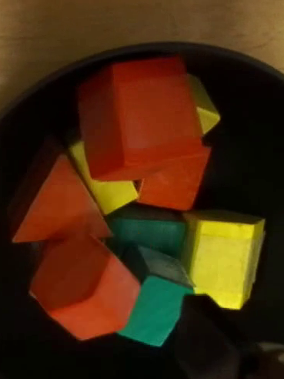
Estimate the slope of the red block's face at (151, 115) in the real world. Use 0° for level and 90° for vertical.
36°
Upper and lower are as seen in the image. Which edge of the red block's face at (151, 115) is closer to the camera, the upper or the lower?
The lower edge
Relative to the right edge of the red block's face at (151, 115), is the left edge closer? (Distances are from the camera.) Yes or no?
Yes
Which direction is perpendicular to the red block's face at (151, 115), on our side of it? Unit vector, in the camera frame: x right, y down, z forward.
x=0.34, y=-0.28, z=-0.90
